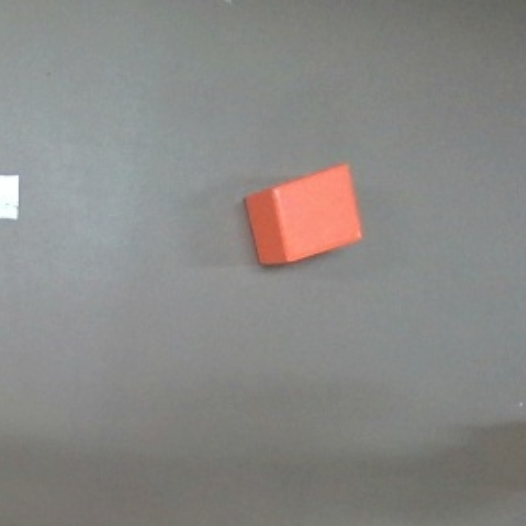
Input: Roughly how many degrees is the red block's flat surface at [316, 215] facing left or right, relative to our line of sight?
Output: right by 24°
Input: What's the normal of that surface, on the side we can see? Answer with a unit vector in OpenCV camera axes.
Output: x=0.35, y=-0.03, z=-0.94
